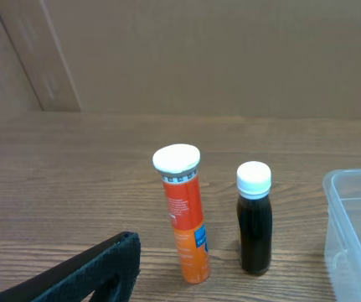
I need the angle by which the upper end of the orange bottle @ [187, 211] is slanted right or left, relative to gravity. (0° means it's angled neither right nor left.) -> Right by 1 degree.
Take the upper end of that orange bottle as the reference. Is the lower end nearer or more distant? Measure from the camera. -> More distant.
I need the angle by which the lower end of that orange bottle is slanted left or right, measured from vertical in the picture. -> Right by 9 degrees.
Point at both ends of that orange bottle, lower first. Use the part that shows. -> [198, 283] and [176, 144]
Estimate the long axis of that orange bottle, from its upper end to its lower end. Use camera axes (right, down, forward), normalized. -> (0.12, 0.86, 0.50)
